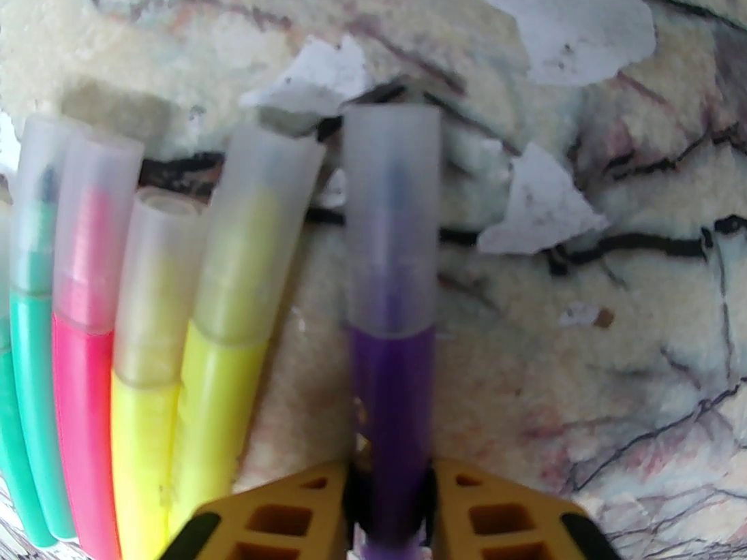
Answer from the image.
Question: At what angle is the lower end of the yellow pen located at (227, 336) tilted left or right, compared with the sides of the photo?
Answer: 12° left

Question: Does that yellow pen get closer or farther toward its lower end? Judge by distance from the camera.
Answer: farther

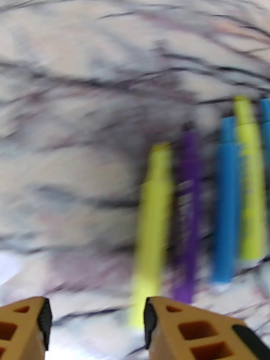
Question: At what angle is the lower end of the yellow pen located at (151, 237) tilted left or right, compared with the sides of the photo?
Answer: 7° left

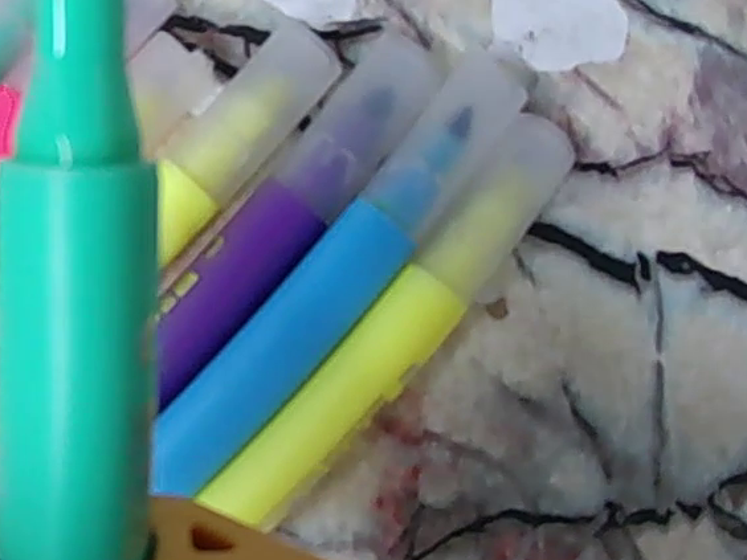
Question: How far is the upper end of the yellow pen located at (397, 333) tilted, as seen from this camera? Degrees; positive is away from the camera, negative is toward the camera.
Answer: 6

